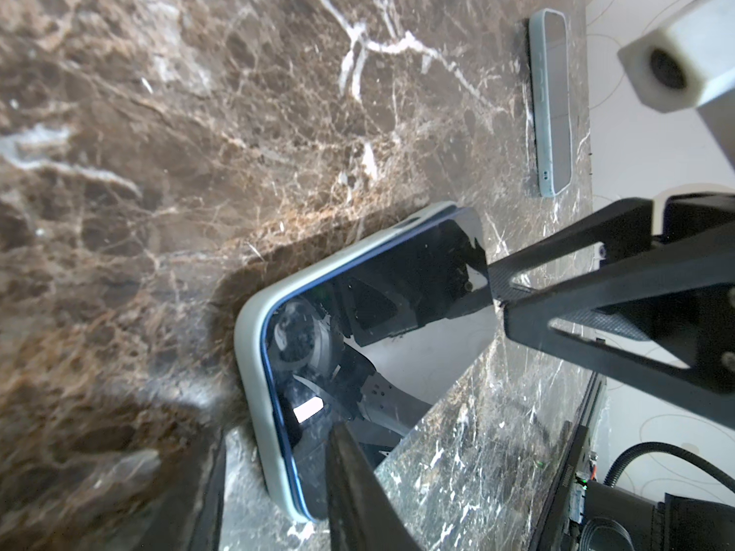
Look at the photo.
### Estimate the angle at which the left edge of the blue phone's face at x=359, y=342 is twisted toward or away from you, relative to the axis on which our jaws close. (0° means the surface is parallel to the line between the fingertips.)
Toward by 37°.

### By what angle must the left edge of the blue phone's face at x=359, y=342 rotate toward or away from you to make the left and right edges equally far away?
Turn it away from me by 52°.

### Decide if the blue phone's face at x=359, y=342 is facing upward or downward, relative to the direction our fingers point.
Up.

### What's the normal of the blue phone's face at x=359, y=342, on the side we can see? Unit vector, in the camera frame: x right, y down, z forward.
[0.80, 0.03, -0.60]

